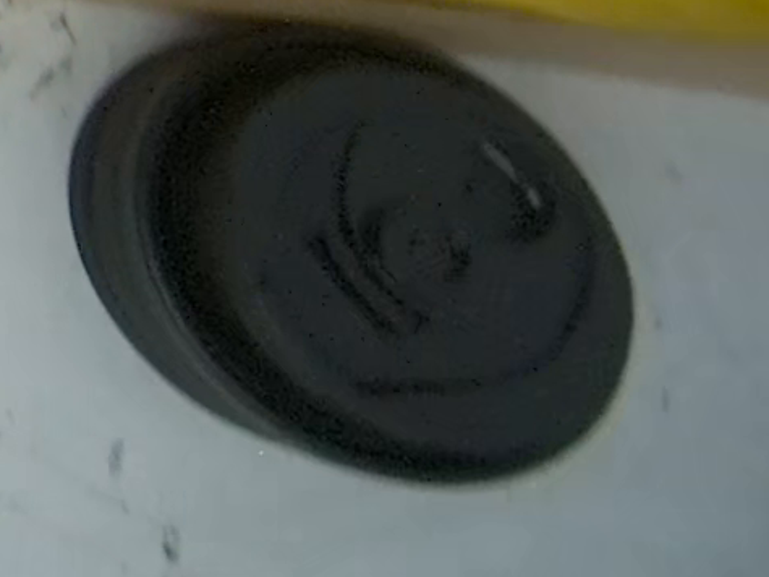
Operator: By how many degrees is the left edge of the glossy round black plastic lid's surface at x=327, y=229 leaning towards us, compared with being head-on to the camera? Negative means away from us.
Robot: 33
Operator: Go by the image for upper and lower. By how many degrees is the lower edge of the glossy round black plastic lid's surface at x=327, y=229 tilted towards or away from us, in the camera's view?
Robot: 0°
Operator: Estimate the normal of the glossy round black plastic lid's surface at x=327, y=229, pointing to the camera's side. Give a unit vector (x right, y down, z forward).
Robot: (0.56, 0.02, -0.83)
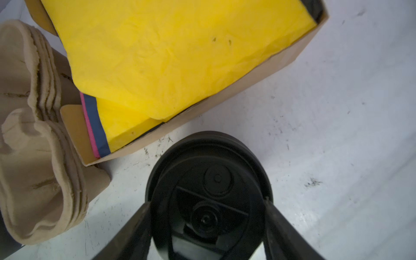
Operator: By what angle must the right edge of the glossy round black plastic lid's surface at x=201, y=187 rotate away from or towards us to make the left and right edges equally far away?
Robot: turn it away from us by 7°
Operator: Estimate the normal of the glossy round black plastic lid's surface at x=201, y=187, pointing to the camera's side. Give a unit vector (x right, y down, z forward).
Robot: (-0.07, 0.02, -1.00)
